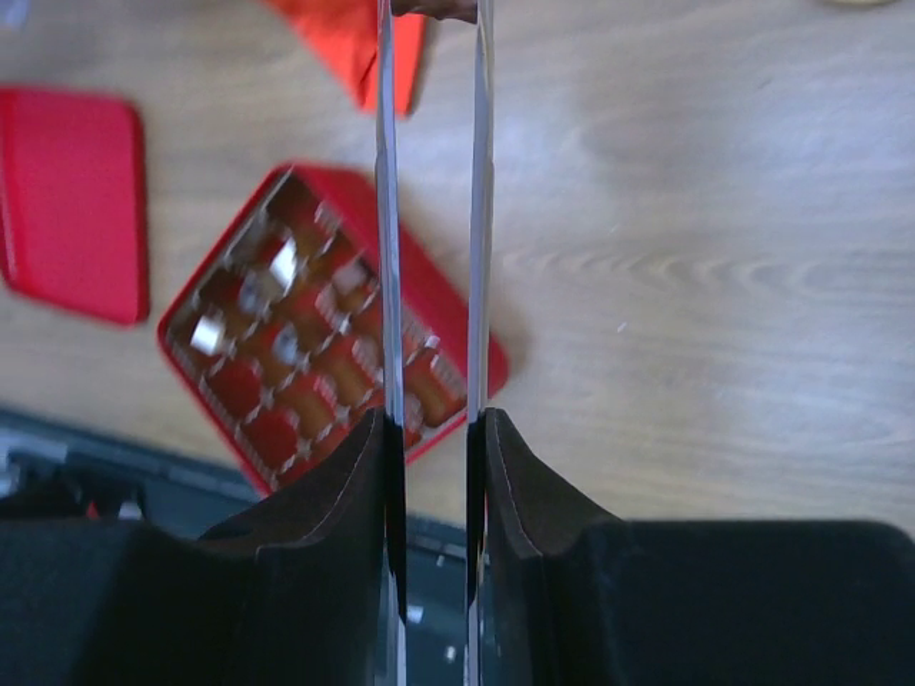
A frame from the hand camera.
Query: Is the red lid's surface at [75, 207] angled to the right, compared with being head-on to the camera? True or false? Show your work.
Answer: Normal (right, down, forward): (-0.41, 0.22, -0.89)
Result: false
